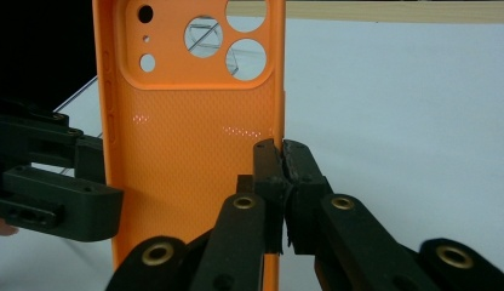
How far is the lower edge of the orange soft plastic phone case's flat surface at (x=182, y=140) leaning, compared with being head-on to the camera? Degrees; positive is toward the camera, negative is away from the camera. -7
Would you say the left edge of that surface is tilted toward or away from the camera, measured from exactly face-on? away from the camera
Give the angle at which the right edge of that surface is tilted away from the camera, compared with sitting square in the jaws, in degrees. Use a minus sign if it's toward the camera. -7
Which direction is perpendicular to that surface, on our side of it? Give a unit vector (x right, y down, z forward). (-0.12, 0.13, -0.98)
